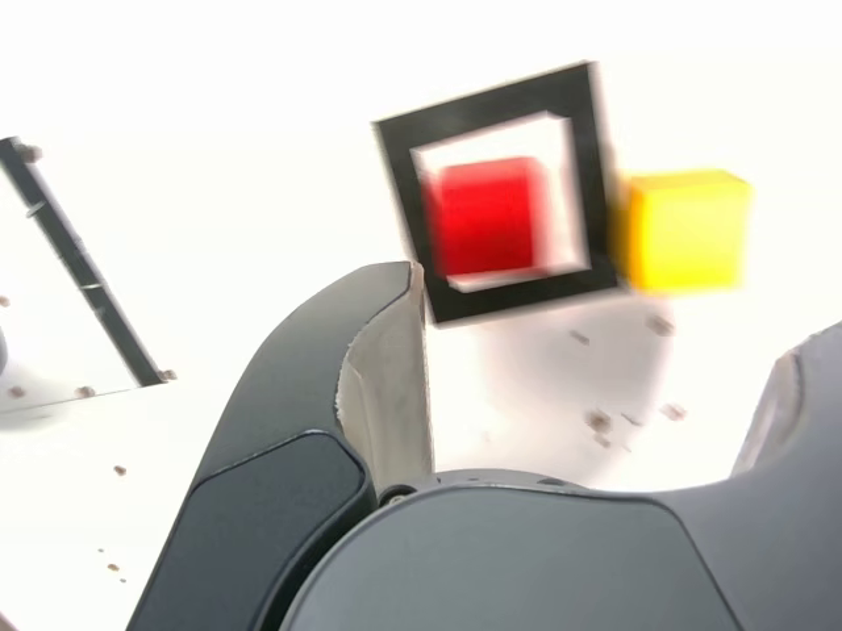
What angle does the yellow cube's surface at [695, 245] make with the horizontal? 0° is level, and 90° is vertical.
2 deg

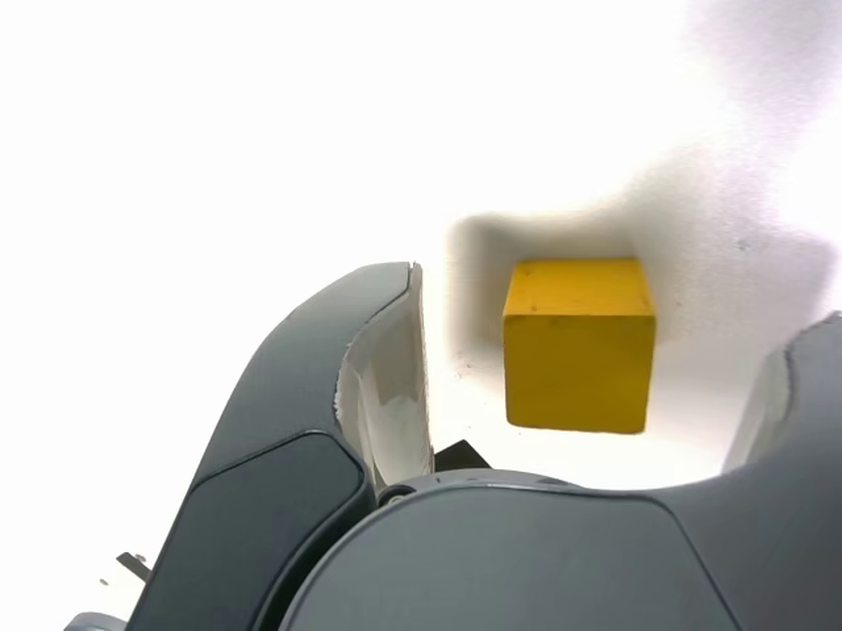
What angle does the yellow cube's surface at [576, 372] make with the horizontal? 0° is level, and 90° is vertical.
1 deg

